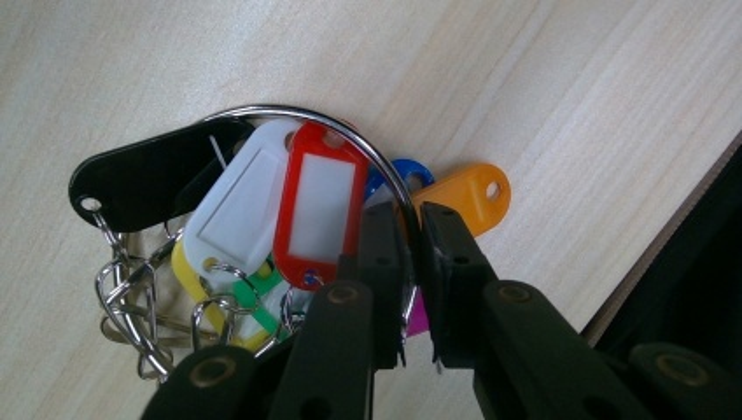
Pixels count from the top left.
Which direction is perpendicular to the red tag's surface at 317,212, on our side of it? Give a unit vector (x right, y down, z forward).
[0.18, 0.09, -0.98]

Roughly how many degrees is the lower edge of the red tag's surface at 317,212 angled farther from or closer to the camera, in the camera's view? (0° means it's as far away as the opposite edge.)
6° farther

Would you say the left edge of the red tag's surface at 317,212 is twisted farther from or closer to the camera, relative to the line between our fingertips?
closer

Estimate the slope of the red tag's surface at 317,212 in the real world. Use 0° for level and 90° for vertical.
9°

